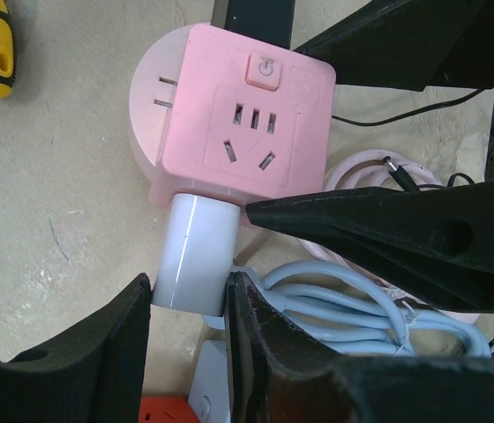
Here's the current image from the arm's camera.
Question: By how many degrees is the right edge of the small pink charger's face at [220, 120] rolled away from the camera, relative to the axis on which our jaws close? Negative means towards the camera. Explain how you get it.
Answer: Normal (right, down, forward): (0.30, -0.13, -0.95)
Line between the fingertips: (1.00, 0.01, 0.10)
Result: 12

